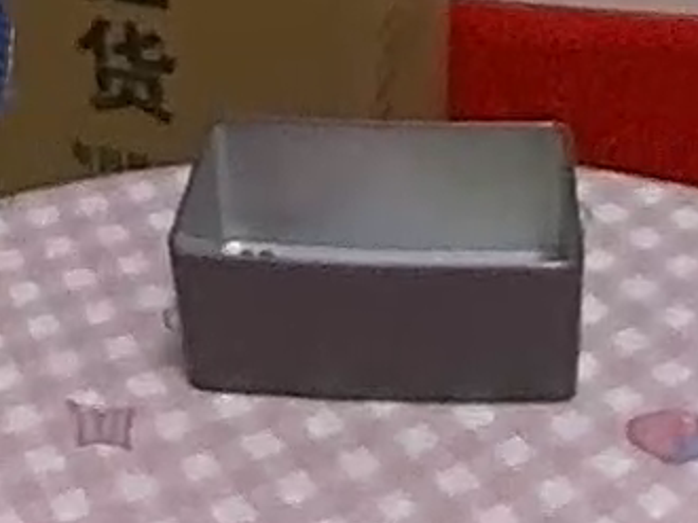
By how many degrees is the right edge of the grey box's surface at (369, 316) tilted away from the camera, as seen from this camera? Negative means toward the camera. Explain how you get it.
Normal (right, down, forward): [-0.08, 0.61, -0.79]
Result: -5
